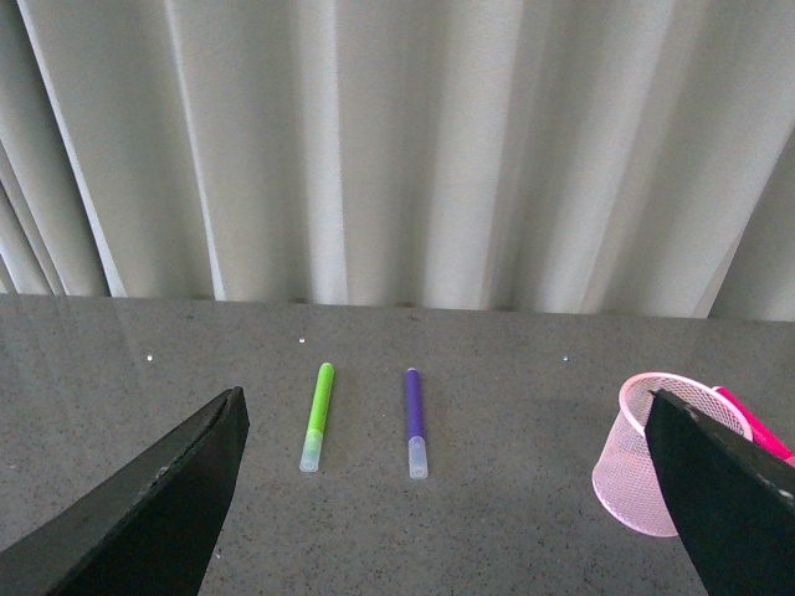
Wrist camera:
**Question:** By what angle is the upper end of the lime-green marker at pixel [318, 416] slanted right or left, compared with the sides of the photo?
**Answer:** 11 degrees right

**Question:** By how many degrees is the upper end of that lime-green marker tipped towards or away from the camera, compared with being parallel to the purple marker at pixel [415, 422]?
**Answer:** 1 degree towards

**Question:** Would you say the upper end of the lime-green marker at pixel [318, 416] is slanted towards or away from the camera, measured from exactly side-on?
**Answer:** away

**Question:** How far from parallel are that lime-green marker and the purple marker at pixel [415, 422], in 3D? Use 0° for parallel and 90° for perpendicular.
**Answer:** 2 degrees

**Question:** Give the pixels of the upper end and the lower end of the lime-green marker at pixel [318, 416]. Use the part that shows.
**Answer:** [328, 363] and [307, 471]

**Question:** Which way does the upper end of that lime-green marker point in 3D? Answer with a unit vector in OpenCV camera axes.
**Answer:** (0.01, -0.54, 0.84)

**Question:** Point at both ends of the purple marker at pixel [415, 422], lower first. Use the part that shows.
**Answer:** [418, 478] and [412, 368]

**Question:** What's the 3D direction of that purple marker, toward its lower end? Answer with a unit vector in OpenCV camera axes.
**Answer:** (0.01, 0.52, -0.85)

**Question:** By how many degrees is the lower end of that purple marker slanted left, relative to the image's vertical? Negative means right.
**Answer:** -3

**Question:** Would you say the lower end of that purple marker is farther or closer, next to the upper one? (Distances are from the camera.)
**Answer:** closer

